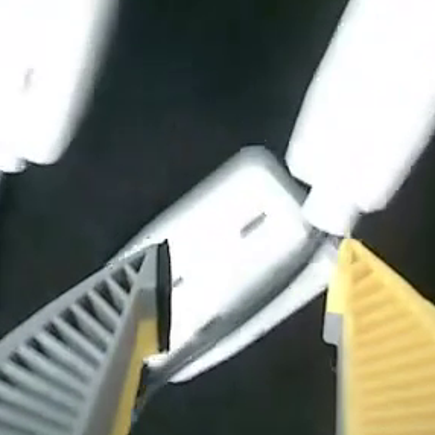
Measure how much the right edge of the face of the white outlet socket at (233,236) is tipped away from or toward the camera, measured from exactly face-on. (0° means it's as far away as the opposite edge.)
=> Toward the camera by 3 deg
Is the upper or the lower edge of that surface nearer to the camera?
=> The upper edge
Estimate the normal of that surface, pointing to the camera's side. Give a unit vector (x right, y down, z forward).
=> [-0.07, 0.39, -0.92]
